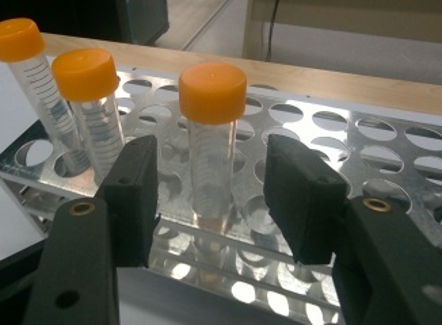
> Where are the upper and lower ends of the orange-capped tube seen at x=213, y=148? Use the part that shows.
x=214, y=62 and x=211, y=231
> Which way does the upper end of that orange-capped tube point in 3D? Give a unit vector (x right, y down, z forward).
x=0.03, y=-0.72, z=-0.70
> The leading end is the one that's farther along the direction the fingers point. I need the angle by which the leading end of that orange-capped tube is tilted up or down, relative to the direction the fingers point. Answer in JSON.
{"direction": "down", "degrees": 64}
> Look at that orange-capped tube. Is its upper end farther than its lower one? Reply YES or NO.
NO
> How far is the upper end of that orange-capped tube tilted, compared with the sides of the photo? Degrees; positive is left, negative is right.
-1
